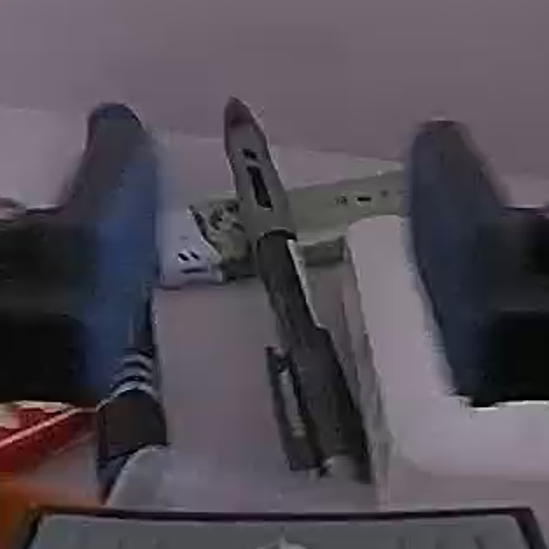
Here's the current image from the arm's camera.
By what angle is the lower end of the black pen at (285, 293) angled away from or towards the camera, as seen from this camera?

Towards the camera by 39°

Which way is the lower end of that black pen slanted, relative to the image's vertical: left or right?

Right

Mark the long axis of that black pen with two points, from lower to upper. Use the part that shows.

(340, 485) and (232, 99)

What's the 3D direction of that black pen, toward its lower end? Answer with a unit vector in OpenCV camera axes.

(0.20, 0.75, -0.63)

